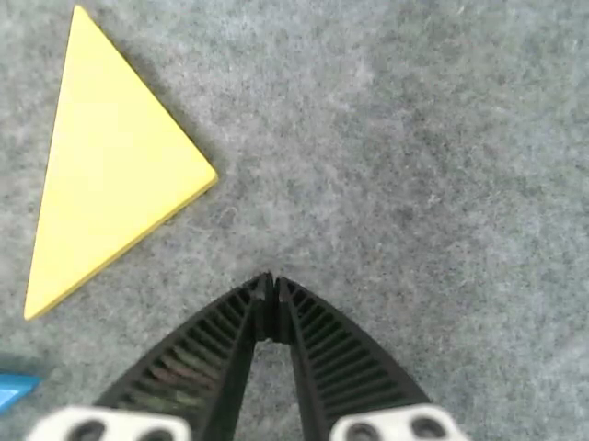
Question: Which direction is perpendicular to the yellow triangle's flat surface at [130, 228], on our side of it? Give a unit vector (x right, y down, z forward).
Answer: (0.09, -0.06, -0.99)

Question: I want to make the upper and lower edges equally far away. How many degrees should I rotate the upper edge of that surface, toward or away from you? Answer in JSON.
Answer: {"turn": "toward", "degrees": 3}

